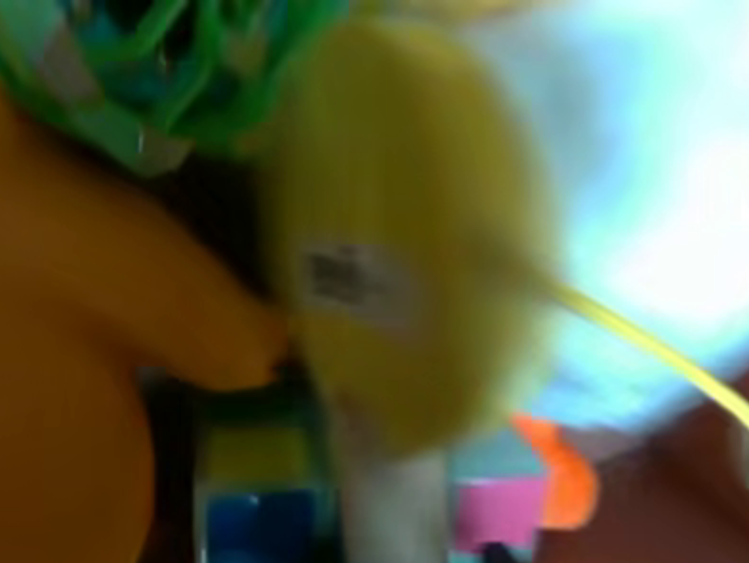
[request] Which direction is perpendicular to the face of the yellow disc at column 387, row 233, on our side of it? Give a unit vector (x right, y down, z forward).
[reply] (-0.53, 0.13, -0.84)
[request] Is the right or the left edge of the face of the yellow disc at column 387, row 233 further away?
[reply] The left edge.
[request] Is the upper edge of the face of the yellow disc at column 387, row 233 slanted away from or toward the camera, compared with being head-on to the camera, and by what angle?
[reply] Toward the camera by 4°.
